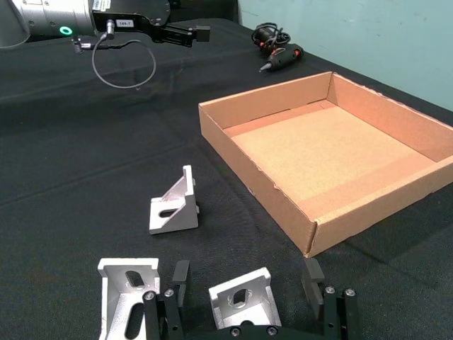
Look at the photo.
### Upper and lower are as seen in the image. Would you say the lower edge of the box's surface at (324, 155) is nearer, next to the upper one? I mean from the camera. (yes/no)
Yes.

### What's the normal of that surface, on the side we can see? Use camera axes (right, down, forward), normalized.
x=-0.01, y=-0.76, z=-0.65

